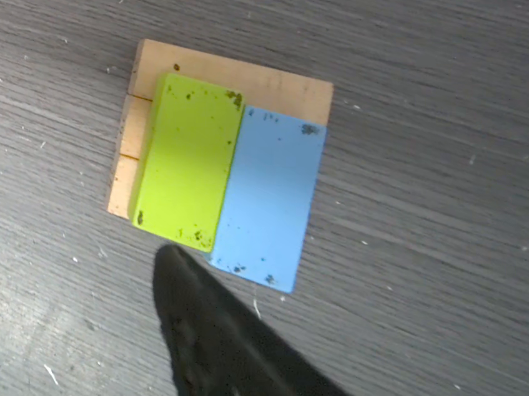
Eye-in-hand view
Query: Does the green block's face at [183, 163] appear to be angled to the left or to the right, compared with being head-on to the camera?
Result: right
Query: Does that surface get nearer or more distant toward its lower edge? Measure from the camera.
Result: more distant
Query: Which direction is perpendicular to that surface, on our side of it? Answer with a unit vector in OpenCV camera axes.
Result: [0.29, 0.20, -0.94]
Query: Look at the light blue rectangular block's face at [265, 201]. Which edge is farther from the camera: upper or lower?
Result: lower
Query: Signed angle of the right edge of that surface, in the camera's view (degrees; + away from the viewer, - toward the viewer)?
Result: 22
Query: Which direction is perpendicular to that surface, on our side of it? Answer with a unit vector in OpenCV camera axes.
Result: [0.37, 0.23, -0.90]
